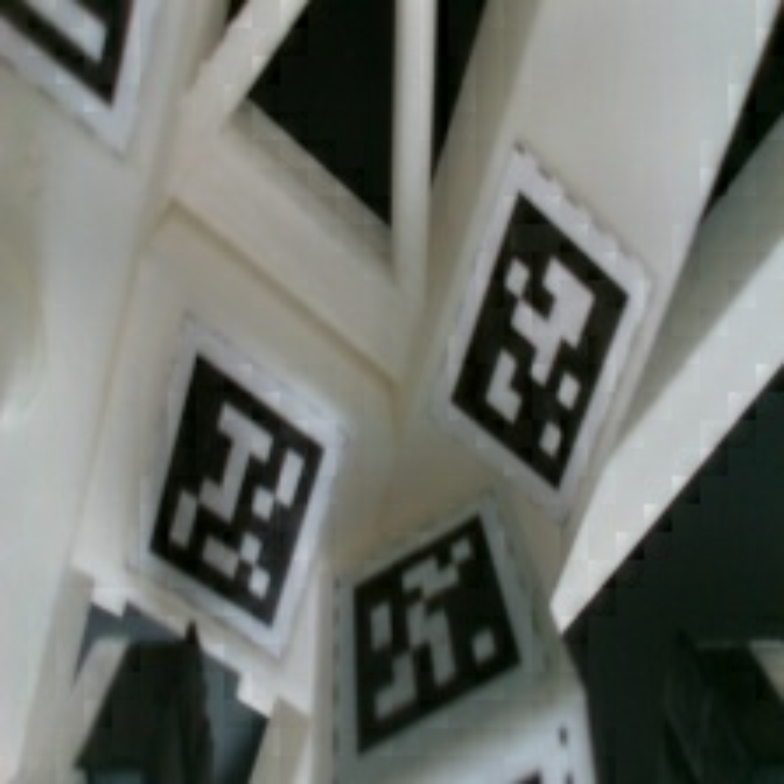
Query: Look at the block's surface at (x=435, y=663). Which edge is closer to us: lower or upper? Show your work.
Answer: Normal (right, down, forward): (-0.32, -0.87, -0.37)
Result: lower
